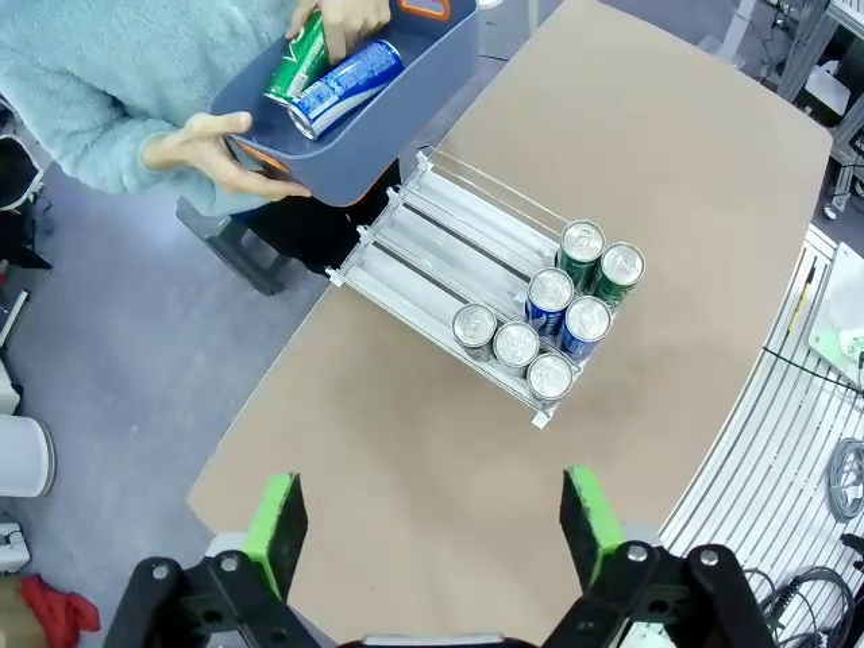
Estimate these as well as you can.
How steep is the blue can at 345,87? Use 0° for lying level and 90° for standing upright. 7°.
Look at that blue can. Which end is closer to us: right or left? Left.
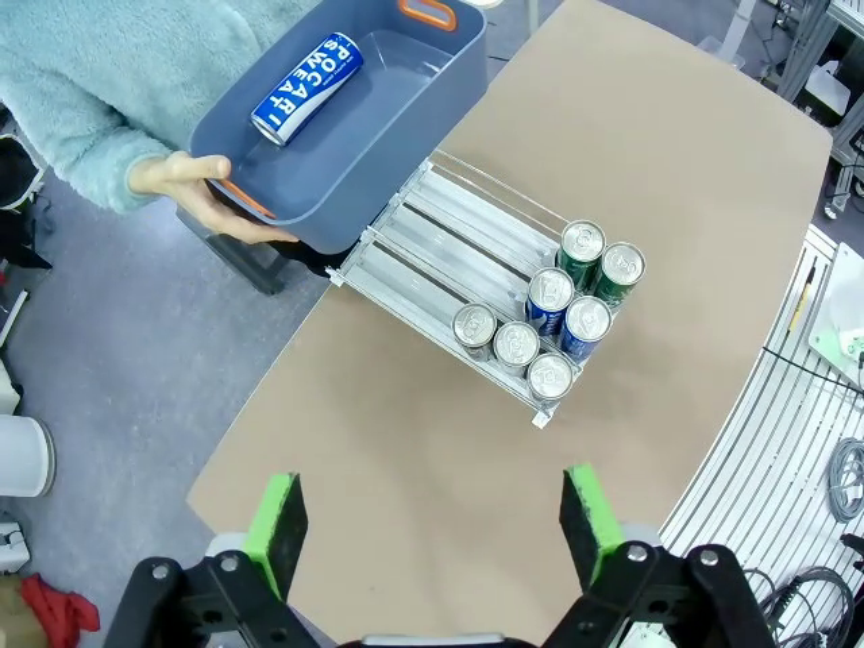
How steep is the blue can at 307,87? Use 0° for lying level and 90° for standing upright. 1°.
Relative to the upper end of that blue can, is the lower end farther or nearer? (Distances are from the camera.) Nearer.
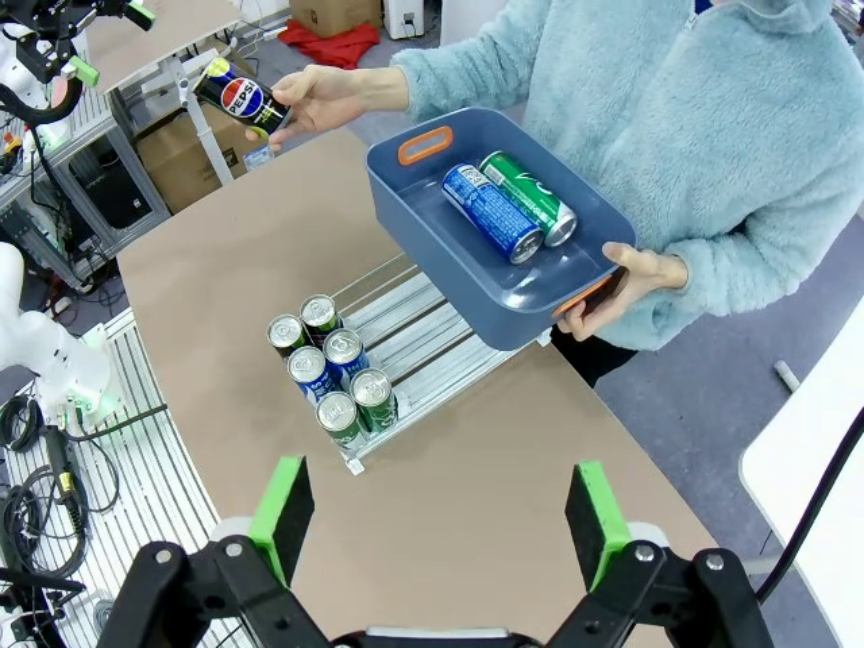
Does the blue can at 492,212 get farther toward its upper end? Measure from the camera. Yes.
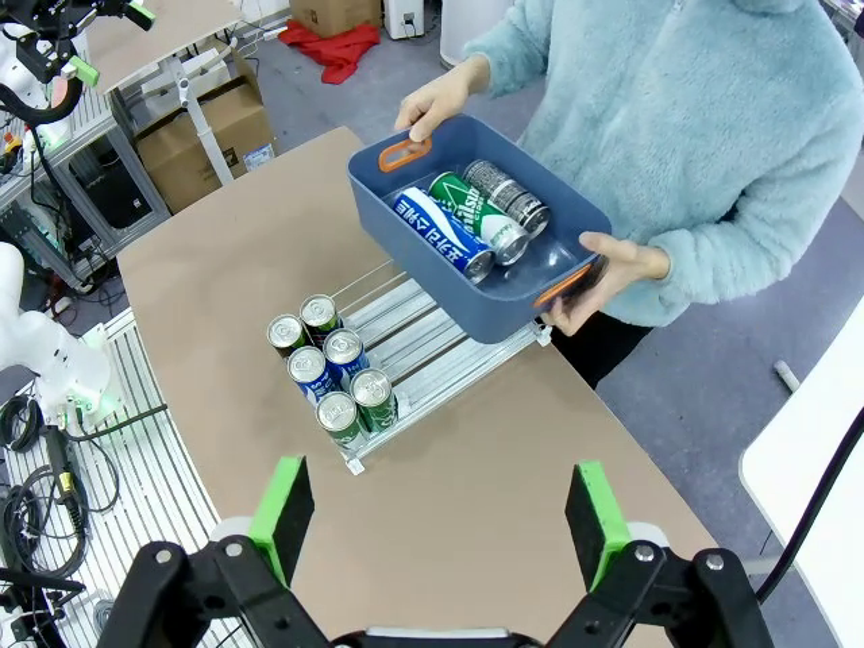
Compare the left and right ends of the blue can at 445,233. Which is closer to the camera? Right.
